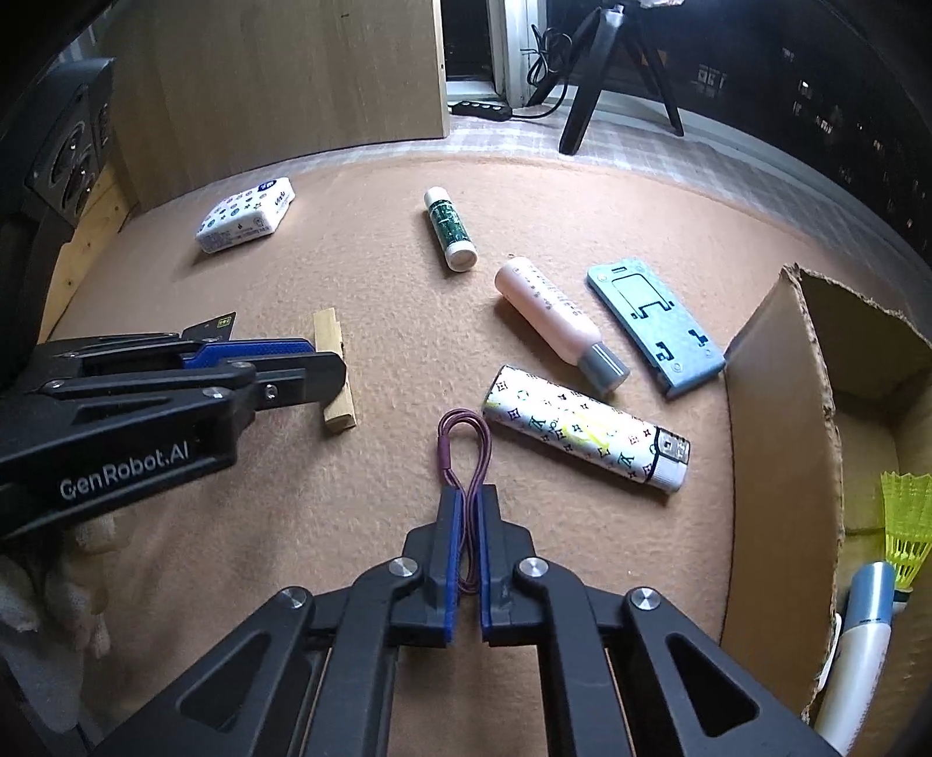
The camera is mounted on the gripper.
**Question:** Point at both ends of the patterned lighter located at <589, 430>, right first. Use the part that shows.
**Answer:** <687, 473> and <489, 387>

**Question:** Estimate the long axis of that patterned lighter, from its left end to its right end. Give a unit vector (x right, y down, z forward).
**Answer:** [0.88, 0.37, -0.30]

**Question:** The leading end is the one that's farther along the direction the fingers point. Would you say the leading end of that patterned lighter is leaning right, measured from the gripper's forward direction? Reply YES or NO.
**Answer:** NO

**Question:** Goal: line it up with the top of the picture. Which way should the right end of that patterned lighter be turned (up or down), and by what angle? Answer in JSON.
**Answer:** {"turn": "up", "degrees": 24}

